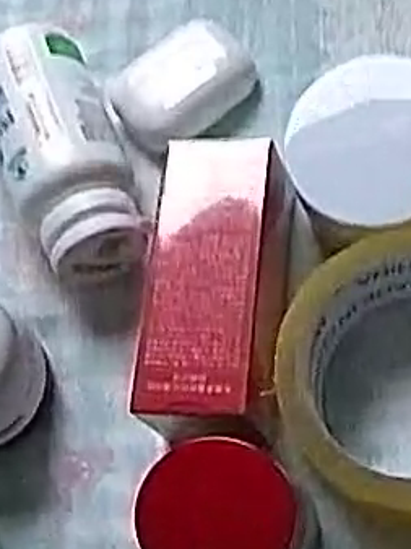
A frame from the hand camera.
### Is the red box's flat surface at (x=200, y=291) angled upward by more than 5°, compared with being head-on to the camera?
yes

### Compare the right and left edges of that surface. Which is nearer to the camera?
the right edge

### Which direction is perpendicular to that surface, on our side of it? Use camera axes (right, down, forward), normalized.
(-0.30, -0.39, -0.87)

